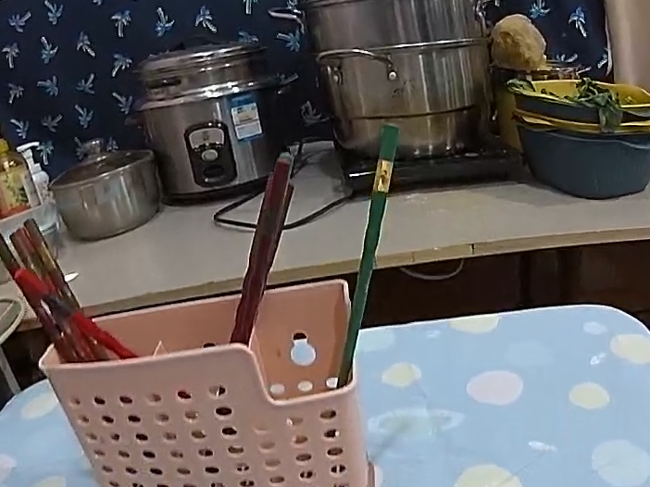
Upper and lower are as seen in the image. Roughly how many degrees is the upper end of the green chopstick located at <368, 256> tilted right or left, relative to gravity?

Right by 20 deg.

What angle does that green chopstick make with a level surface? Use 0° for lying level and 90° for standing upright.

66 deg.

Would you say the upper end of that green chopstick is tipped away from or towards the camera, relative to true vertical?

Away.

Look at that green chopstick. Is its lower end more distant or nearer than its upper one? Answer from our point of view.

More distant.

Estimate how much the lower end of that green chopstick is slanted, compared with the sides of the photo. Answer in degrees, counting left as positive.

11

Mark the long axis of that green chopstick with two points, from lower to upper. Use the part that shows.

<341, 387> and <391, 124>

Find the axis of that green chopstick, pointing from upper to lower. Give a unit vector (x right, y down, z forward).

(-0.17, 0.98, 0.14)

